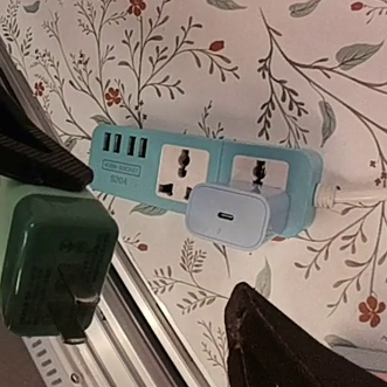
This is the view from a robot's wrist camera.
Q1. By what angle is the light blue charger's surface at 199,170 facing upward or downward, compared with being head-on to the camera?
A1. Down by 1 deg.

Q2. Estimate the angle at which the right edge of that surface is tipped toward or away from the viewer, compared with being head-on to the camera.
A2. Toward by 26 deg.

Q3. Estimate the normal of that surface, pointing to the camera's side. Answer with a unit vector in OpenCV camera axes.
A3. x=-0.45, y=0.07, z=-0.89

